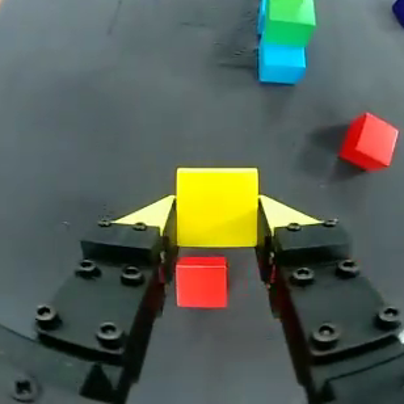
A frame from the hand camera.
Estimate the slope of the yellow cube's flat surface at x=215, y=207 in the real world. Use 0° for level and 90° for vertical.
2°
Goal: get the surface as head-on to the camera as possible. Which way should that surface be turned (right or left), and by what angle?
Turn it 1° right
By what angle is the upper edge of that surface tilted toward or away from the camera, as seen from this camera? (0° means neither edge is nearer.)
5° toward
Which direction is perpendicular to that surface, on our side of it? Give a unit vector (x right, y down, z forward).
x=-0.06, y=0.07, z=-1.00
